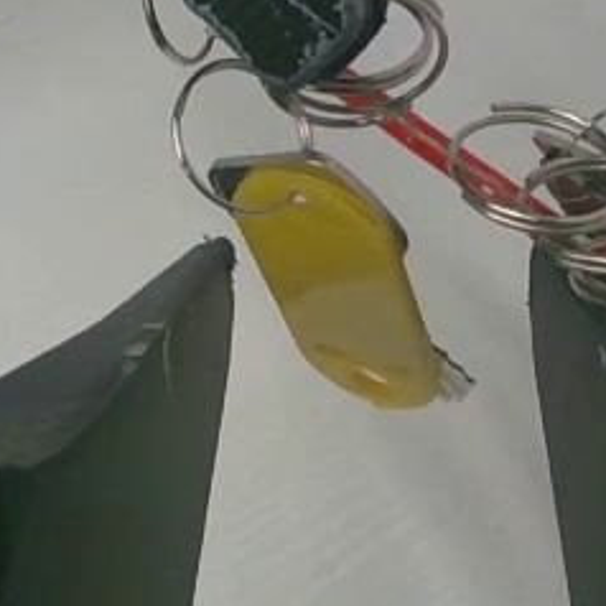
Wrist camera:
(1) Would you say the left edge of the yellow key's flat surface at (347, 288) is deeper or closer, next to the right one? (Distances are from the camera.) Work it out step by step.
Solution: Normal (right, down, forward): [-0.34, 0.74, -0.59]
Result: Deeper
